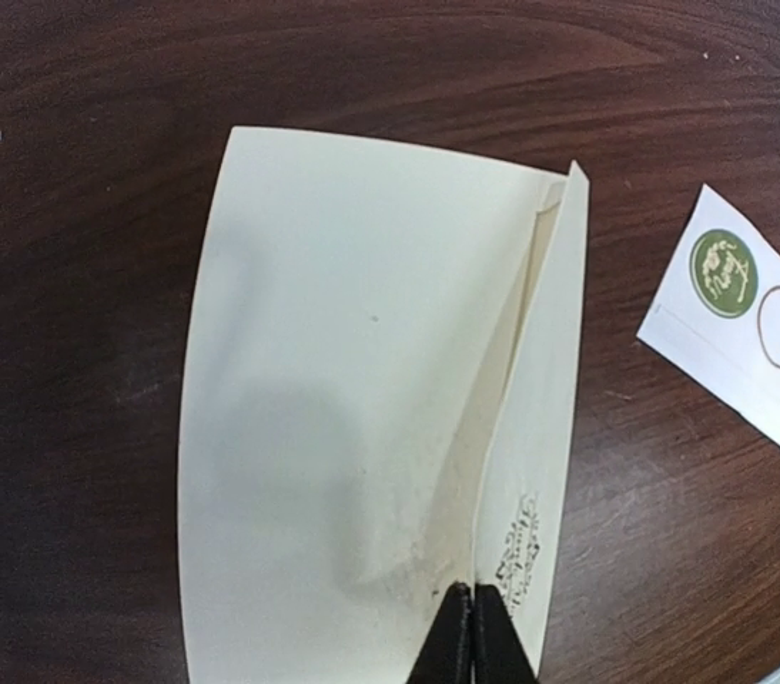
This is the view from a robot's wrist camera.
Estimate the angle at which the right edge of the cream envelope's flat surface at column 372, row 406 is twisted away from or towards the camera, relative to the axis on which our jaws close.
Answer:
12° away
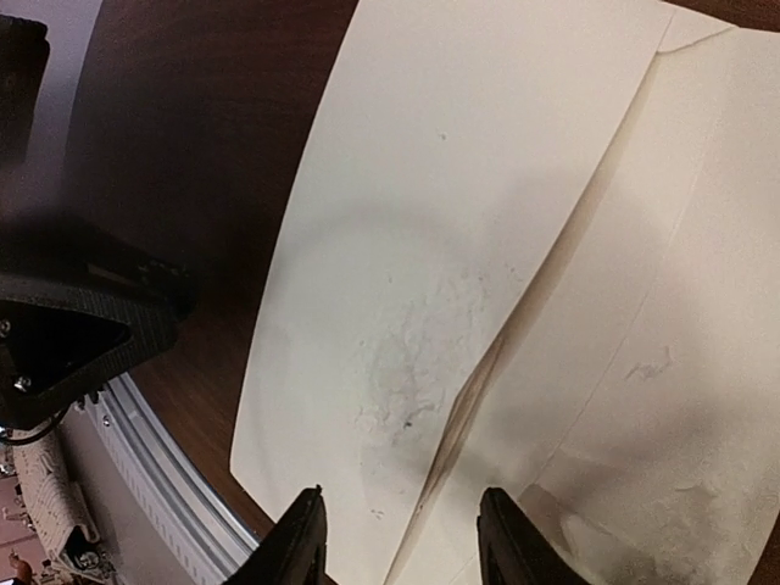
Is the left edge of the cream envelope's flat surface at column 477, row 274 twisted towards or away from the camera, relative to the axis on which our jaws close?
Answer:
Away
